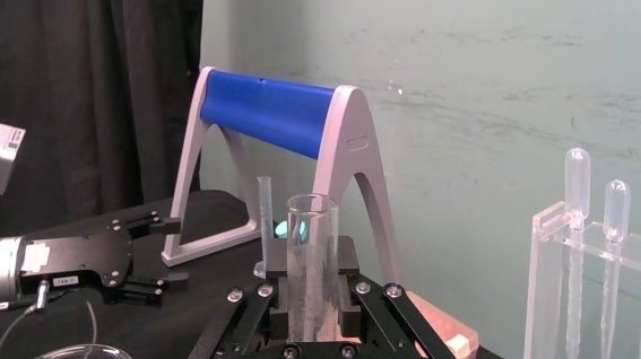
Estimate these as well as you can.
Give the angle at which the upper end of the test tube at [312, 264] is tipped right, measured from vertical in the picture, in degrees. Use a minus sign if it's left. 1
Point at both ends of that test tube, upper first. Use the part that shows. [313, 194] and [310, 342]
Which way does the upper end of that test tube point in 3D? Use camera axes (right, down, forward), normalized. x=0.02, y=-1.00, z=-0.05
